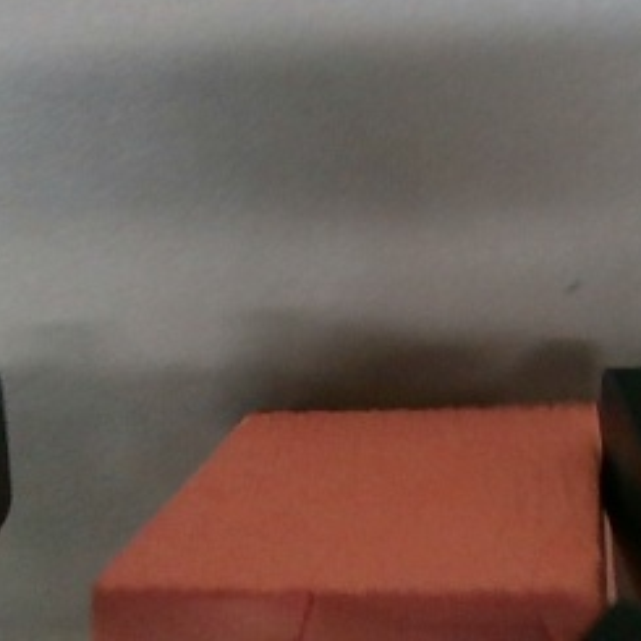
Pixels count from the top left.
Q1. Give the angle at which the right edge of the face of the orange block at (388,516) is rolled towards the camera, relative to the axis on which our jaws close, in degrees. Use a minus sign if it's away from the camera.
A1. 5

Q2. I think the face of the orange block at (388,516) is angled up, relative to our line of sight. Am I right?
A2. Yep.

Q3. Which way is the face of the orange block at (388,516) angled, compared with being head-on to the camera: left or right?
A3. Left.

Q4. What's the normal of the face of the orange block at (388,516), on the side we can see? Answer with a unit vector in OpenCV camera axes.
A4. (-0.10, -0.95, -0.30)

